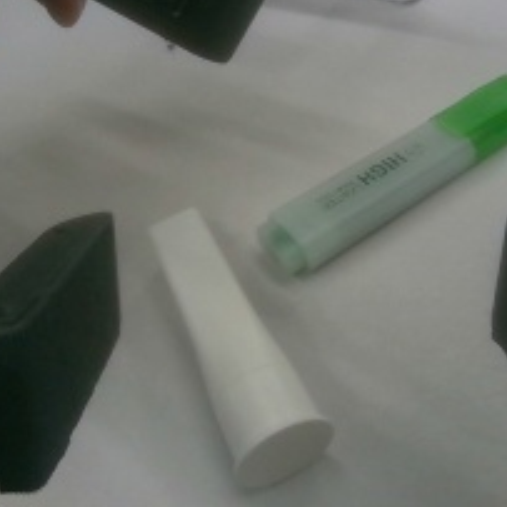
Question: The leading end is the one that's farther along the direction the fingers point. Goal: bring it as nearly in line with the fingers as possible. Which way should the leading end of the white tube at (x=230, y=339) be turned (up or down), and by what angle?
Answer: Turn it down by 20 deg

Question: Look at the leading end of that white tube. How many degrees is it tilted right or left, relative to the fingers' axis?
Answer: Left by 24 deg

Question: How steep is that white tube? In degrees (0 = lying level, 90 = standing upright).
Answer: 4 deg

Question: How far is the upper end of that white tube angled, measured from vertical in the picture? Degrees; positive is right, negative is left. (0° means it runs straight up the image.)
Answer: -25

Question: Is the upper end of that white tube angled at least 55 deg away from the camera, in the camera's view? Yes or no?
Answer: No

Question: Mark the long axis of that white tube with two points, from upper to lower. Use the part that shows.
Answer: (x=172, y=215) and (x=294, y=474)

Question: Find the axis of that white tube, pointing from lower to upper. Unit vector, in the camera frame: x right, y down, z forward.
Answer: [-0.38, -0.63, 0.68]

